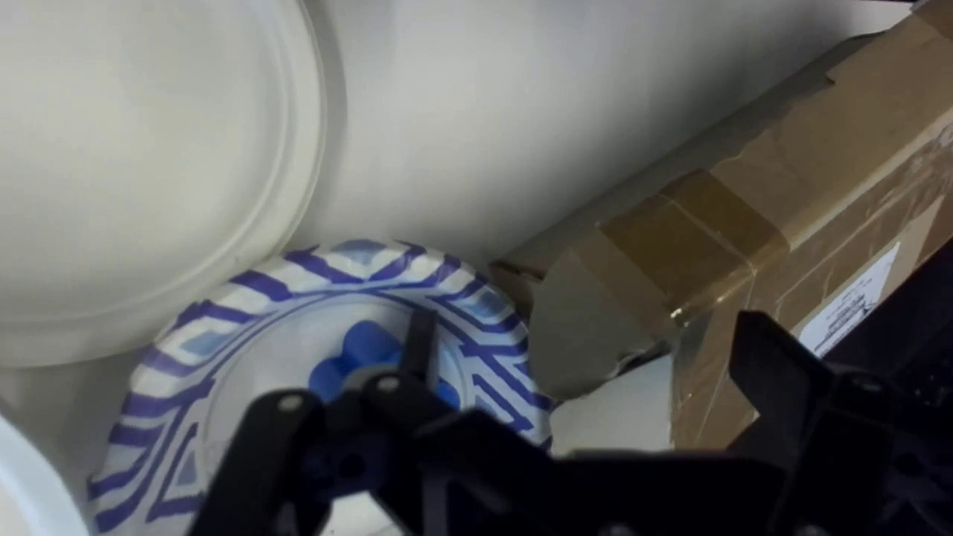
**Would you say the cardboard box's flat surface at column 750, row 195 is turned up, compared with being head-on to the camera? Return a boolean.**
true

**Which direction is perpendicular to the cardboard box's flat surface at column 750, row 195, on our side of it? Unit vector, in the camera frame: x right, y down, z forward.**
x=0.03, y=-0.54, z=-0.84

